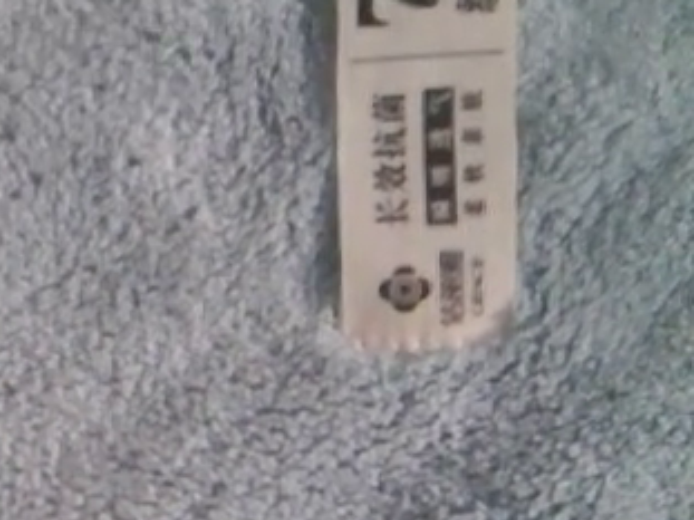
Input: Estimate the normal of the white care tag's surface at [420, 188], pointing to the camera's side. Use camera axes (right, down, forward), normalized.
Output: (0.17, -0.17, -0.97)
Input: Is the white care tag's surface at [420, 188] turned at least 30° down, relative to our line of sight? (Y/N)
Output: N
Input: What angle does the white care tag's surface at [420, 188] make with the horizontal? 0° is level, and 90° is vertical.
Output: 1°
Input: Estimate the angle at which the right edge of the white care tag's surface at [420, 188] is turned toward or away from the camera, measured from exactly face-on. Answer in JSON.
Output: {"direction": "away", "degrees": 13}
